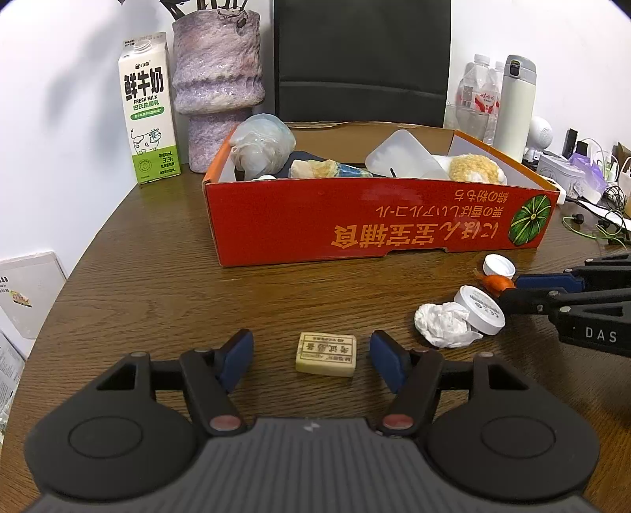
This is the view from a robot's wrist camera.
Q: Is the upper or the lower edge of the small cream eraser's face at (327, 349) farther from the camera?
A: upper
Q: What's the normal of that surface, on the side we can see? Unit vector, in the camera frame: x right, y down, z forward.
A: (0.01, -0.79, -0.61)
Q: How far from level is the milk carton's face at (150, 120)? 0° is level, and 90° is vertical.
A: 89°
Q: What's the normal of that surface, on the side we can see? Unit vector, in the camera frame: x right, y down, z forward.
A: (0.38, 0.54, -0.75)
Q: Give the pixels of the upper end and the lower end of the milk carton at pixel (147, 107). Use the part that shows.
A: (140, 36) and (160, 179)
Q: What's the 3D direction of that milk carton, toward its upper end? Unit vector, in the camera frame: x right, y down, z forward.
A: (-0.01, -0.82, -0.58)
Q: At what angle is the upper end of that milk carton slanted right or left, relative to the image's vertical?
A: 8° left
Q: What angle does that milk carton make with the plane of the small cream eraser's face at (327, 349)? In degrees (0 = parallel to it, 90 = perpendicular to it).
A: 87°
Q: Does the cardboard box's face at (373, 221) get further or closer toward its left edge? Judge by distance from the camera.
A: closer
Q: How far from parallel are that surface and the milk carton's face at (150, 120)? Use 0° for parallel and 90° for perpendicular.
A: 16°
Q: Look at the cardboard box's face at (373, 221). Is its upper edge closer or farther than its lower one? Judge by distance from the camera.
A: closer
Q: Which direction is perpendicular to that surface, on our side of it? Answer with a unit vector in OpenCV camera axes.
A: (0.13, 0.64, -0.76)
